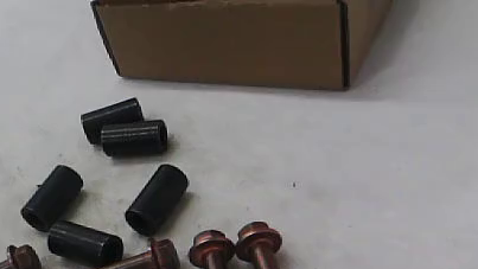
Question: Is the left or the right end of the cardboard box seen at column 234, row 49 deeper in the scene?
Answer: The left end

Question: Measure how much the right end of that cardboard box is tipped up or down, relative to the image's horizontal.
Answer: 1 deg down

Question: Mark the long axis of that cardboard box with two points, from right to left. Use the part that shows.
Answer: column 384, row 52 and column 92, row 45

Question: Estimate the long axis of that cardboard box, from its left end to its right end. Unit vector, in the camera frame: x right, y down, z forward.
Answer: [0.90, 0.10, -0.43]

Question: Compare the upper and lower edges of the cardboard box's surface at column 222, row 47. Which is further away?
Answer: The lower edge

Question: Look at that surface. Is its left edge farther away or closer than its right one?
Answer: Farther away

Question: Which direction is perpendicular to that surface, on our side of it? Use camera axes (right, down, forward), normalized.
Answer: [-0.41, 0.60, -0.68]

